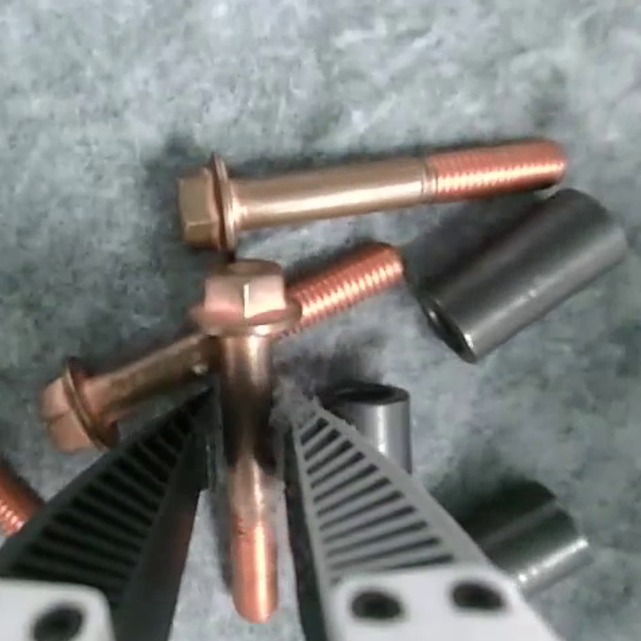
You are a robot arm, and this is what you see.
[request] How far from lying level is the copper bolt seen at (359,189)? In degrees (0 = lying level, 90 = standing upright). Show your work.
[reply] Ends: right (566,157); left (180,216)
Axis, left to right (right, down, forward): x=0.96, y=-0.17, z=0.24
Up: x=0.18, y=0.07, z=-0.98
Result: 4 deg.
